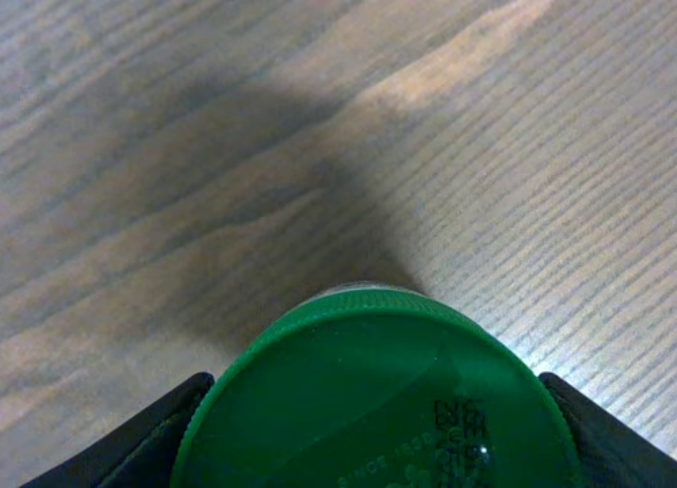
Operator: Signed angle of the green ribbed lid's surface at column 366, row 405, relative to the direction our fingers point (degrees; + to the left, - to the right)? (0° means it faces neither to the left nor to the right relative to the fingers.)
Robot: -3
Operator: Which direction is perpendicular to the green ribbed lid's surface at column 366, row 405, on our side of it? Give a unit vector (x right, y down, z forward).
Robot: [-0.02, 0.06, -1.00]
